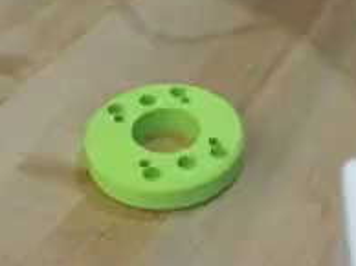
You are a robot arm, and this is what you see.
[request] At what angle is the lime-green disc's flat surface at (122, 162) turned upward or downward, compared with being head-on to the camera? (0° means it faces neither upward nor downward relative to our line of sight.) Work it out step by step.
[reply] Normal (right, down, forward): x=-0.02, y=-0.73, z=-0.69
Result: Up by 44°
